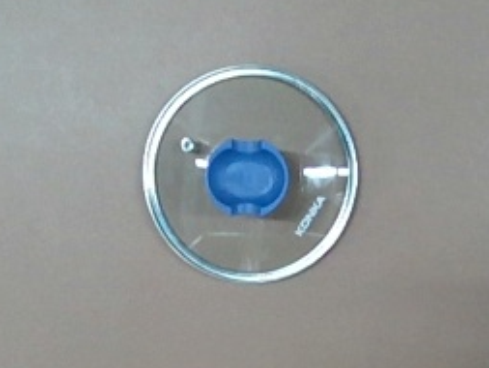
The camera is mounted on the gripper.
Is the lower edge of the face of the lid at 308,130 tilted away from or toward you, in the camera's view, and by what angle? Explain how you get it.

Normal (right, down, forward): x=-0.08, y=0.01, z=-1.00
Result: 4° toward me.

